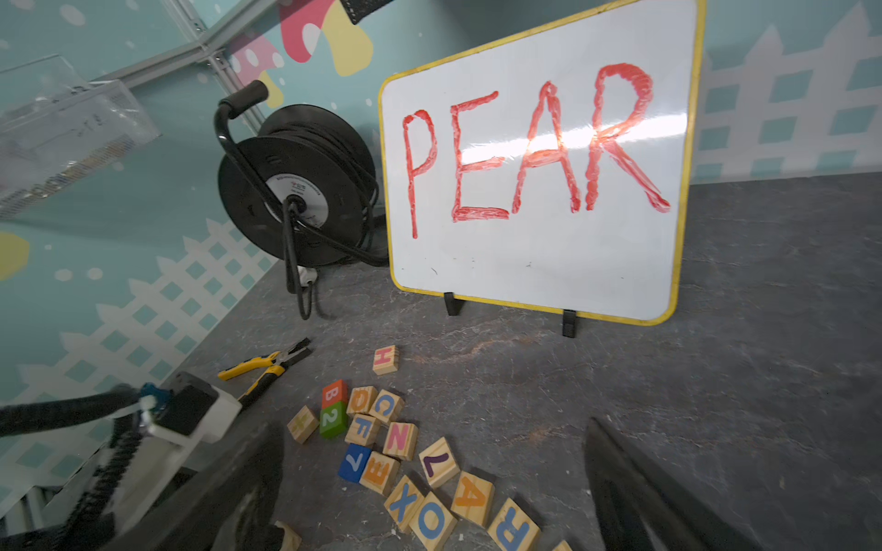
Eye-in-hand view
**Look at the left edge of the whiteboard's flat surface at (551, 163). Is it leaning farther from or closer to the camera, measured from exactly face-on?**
Farther from the camera.

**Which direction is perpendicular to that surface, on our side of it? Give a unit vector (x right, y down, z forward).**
x=-0.51, y=0.22, z=-0.83

